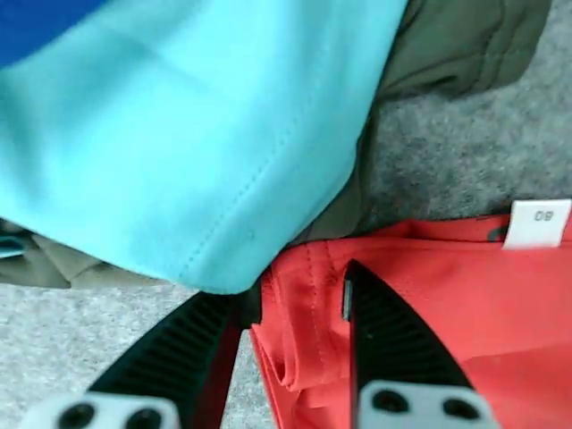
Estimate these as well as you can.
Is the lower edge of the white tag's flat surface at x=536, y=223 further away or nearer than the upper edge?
further away
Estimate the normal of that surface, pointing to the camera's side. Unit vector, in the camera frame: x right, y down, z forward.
(-0.07, 0.41, -0.91)
